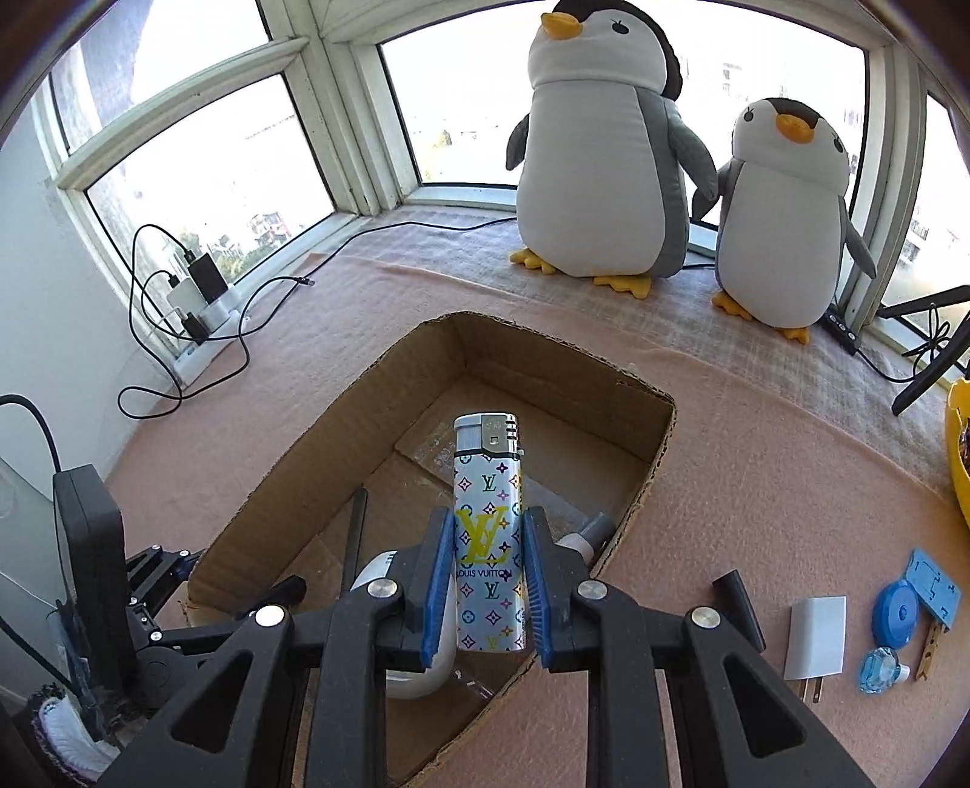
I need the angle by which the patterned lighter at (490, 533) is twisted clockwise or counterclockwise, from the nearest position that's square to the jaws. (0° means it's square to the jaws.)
Counterclockwise by 2 degrees.

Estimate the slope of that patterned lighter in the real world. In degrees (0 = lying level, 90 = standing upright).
23 degrees.

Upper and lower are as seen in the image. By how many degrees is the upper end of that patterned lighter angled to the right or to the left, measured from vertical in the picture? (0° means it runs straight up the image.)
To the left by 2 degrees.

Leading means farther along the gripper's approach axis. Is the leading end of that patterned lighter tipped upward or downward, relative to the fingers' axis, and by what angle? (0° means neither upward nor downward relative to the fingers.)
Upward by 62 degrees.

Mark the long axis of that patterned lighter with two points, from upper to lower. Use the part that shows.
(487, 413) and (494, 652)

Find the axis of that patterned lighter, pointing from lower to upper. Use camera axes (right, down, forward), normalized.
(-0.03, -0.95, 0.30)

